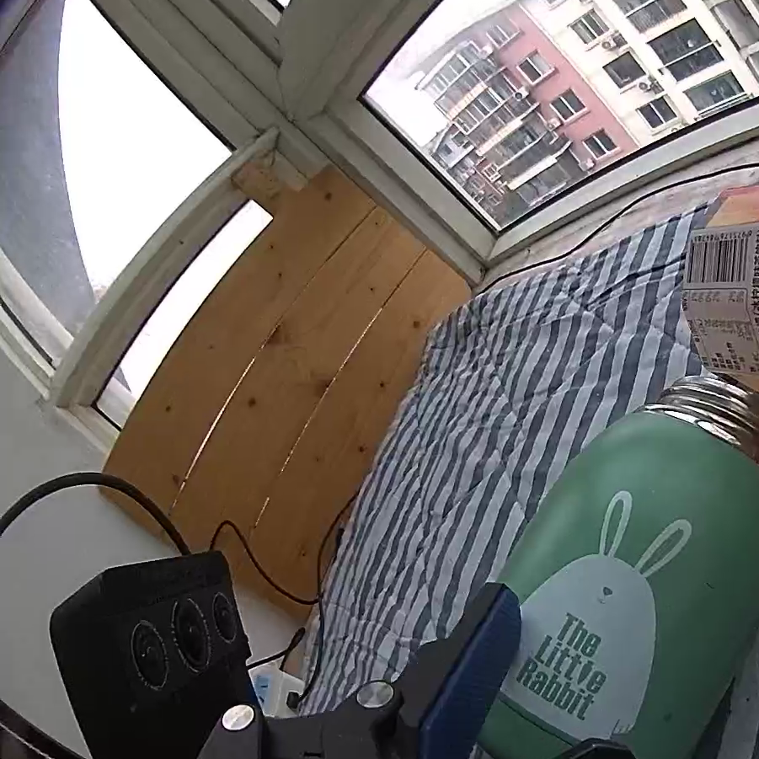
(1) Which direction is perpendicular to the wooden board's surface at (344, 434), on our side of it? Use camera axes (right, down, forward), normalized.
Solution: (0.29, -0.23, -0.93)
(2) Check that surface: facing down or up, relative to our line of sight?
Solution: Up
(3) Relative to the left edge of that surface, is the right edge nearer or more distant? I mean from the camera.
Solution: More distant
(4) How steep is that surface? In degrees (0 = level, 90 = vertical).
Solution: 85°
